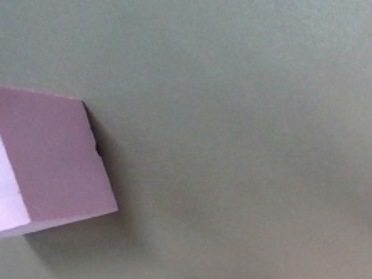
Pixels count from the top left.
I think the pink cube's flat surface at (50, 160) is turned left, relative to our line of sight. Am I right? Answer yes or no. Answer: no
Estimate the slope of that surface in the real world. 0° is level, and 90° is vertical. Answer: 89 degrees
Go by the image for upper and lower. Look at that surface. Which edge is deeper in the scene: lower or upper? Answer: the upper edge
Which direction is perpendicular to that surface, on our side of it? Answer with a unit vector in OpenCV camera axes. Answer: (0.85, -0.29, -0.45)
